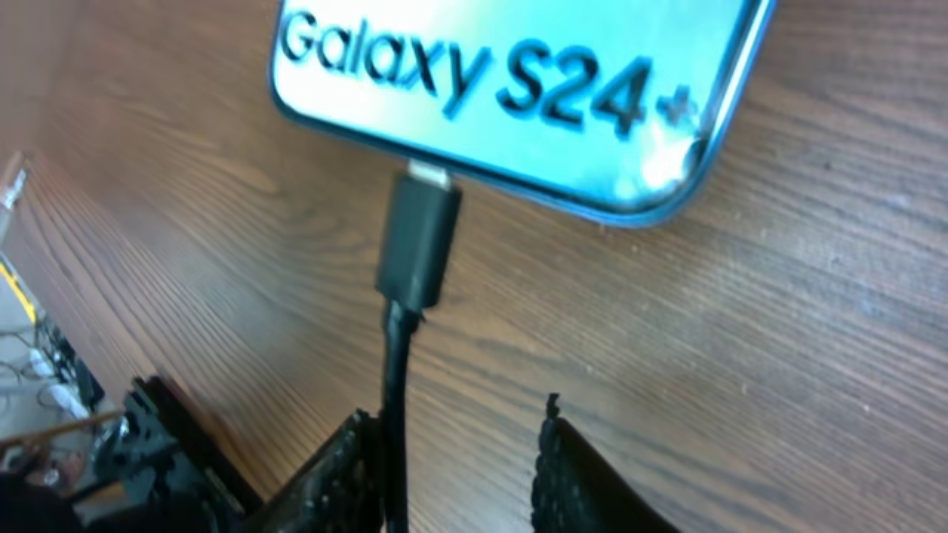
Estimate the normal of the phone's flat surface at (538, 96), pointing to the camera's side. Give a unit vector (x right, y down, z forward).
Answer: (-0.38, 0.08, -0.92)
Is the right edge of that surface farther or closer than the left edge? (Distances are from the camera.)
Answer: closer
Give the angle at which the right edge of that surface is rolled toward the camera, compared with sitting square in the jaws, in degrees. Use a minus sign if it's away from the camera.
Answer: 22
